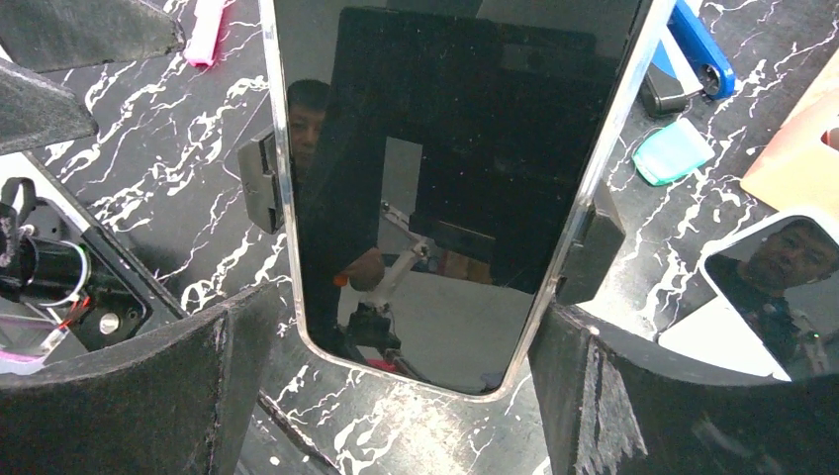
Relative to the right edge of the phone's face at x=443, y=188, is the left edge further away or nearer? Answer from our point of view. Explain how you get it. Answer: Normal (right, down, forward): x=-0.21, y=0.55, z=-0.81
Result: further away
